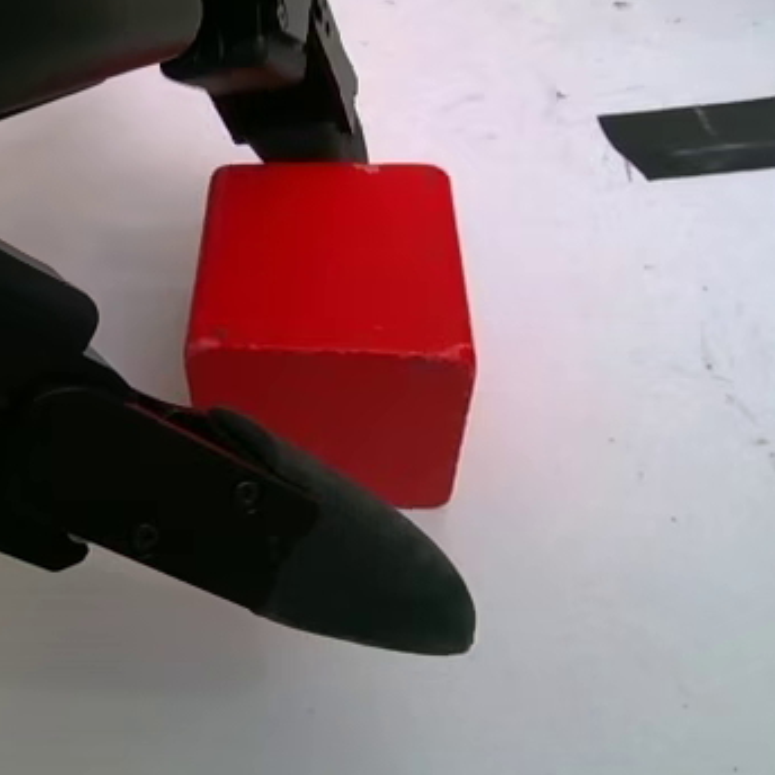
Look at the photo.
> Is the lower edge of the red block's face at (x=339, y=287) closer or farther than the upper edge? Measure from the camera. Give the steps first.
Normal (right, down, forward): x=0.11, y=-0.53, z=-0.84
Result: Closer.
